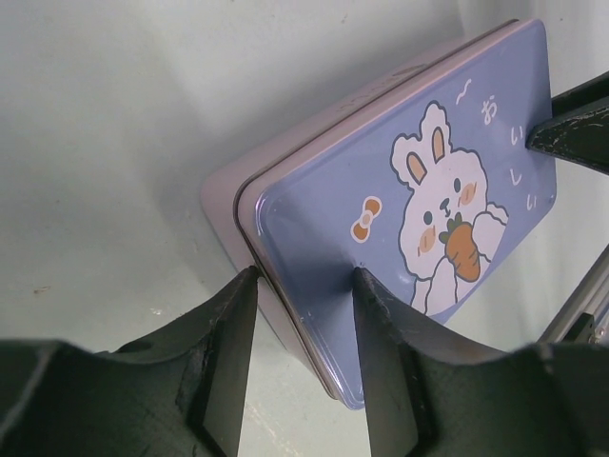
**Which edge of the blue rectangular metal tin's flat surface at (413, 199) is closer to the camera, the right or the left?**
the left edge

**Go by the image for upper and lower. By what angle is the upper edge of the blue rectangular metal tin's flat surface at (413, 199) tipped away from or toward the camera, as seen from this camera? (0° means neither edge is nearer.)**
10 degrees toward the camera

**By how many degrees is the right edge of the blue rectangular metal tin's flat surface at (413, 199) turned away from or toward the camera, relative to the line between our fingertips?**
34 degrees away from the camera

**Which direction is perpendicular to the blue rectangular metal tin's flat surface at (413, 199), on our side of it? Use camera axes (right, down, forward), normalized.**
[0.55, 0.17, -0.82]

